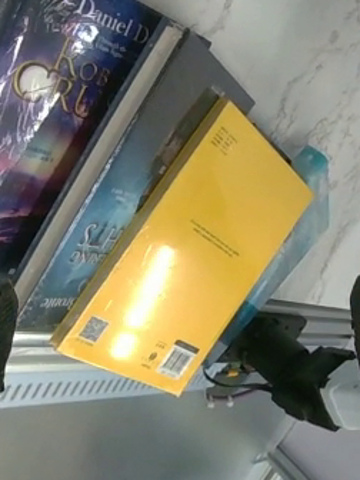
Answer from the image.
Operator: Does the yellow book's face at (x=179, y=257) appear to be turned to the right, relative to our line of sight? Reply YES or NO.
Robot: YES
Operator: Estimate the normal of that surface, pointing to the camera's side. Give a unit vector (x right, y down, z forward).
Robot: x=0.57, y=0.40, z=-0.72
